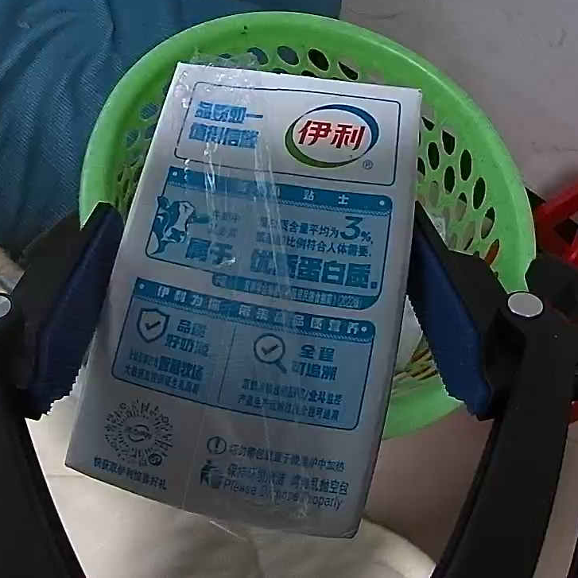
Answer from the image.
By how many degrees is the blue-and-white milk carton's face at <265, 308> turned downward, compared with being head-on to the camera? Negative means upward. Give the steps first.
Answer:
Normal (right, down, forward): x=-0.06, y=-0.17, z=-0.98
Result: -7
